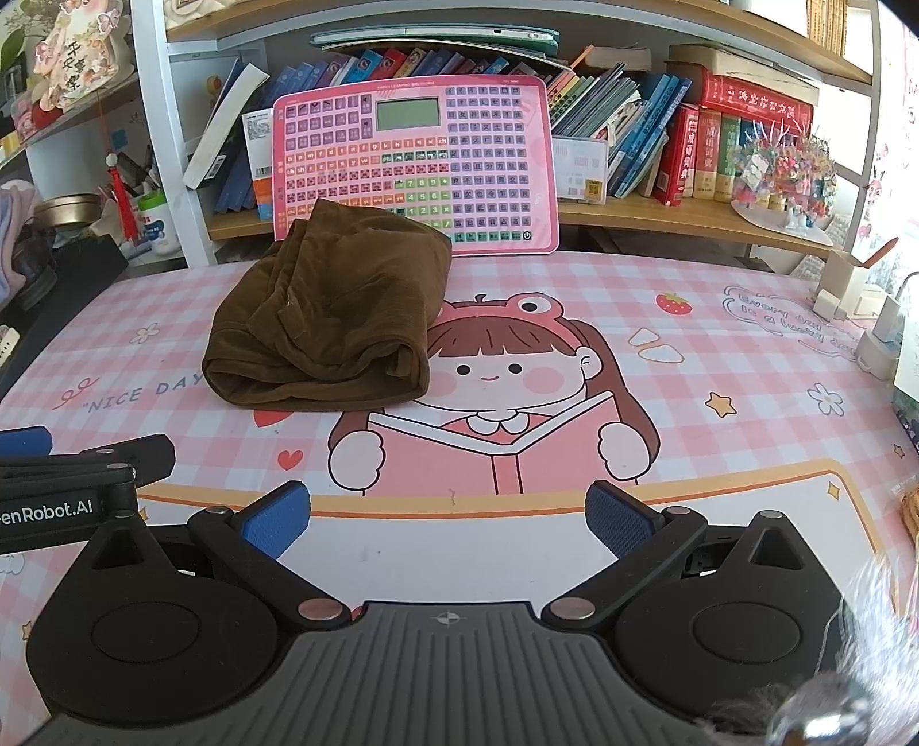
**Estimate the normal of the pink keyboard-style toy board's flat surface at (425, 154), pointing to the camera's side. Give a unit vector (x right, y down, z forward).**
(0.04, 0.23, -0.97)

